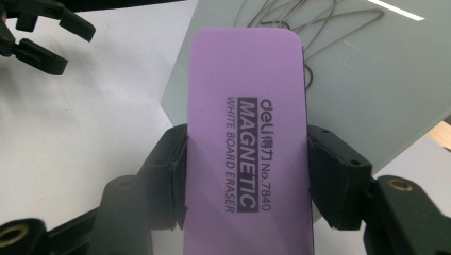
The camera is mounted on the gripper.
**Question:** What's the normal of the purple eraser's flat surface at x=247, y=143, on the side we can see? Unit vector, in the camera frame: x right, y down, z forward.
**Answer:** (-0.02, -0.13, -0.99)

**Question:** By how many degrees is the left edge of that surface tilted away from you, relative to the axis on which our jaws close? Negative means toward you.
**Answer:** 2

